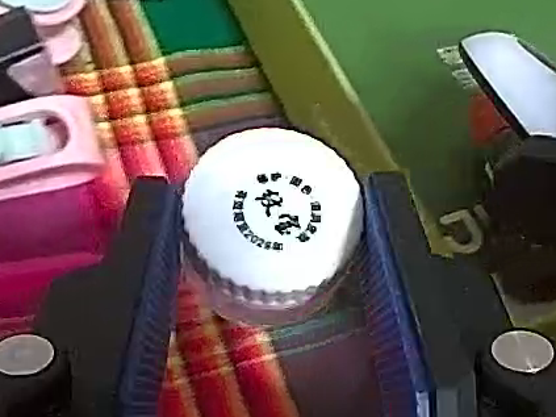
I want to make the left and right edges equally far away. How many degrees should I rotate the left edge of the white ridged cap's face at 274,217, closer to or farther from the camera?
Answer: Turn it farther from the camera by 6°
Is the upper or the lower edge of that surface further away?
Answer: Upper
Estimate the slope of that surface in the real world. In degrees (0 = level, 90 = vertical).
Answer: 11°
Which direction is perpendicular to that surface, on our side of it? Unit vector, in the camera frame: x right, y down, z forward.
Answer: [0.09, -0.41, -0.91]
